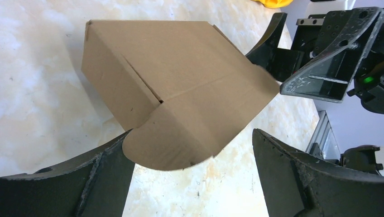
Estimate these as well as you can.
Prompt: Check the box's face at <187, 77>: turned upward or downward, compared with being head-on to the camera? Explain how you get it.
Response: Normal (right, down, forward): [0.46, -0.62, -0.64]
Result: up

